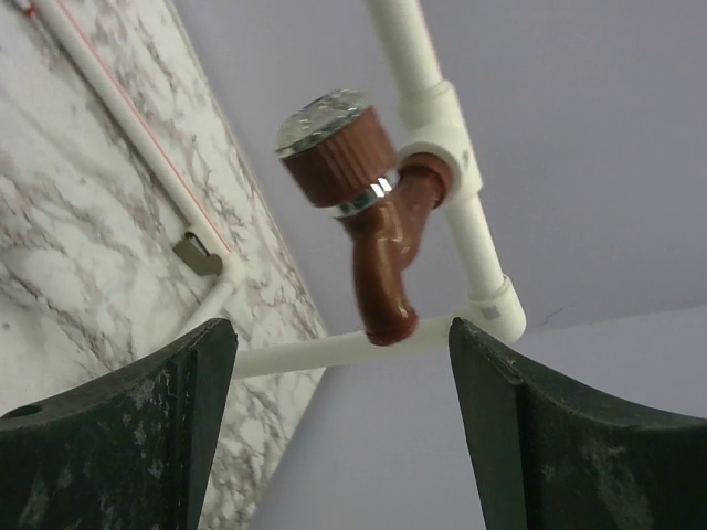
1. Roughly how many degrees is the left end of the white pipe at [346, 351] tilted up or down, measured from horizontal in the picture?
down by 7°
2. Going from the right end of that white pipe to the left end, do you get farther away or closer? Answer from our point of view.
farther away
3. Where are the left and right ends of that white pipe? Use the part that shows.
[232, 365] and [458, 337]
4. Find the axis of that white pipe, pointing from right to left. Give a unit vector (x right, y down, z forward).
x=-0.87, y=0.19, z=0.45
